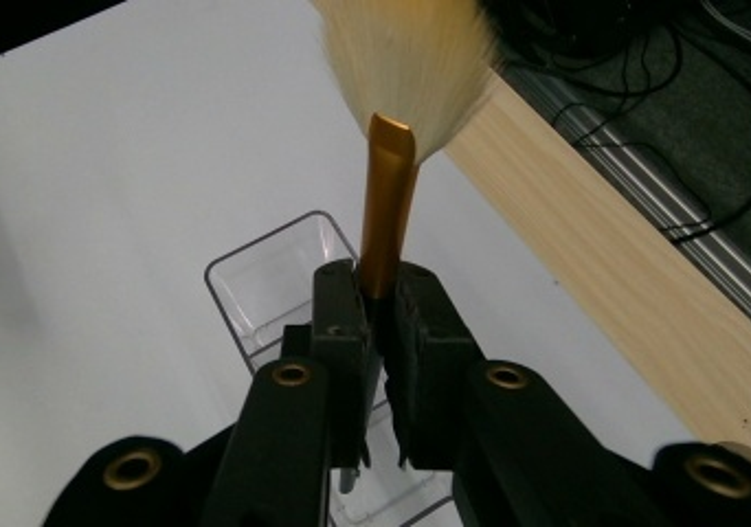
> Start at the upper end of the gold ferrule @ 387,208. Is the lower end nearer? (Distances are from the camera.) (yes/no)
No
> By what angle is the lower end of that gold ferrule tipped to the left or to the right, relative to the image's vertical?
Left by 7°
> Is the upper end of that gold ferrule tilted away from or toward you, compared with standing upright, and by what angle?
Away by 35°
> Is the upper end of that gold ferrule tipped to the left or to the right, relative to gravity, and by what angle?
Left by 3°
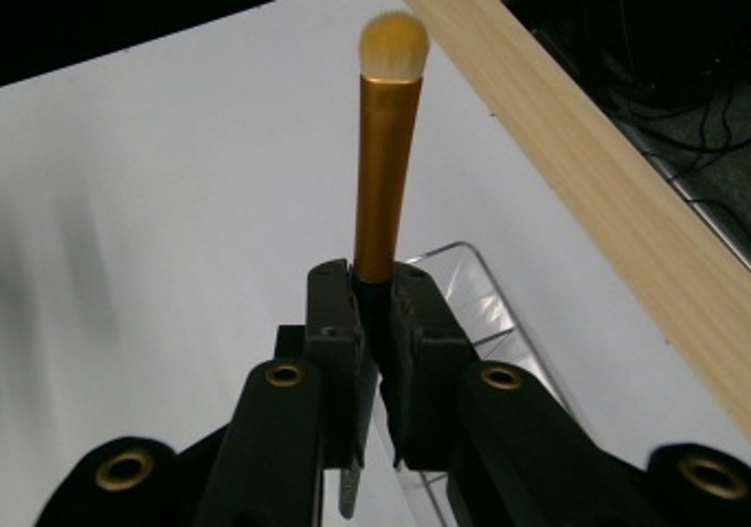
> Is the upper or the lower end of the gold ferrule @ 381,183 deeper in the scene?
Lower
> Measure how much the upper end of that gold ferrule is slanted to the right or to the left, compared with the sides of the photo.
Right by 6°
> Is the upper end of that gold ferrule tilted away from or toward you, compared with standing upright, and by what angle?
Away by 24°
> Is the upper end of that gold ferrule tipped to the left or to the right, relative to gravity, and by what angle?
Left by 2°
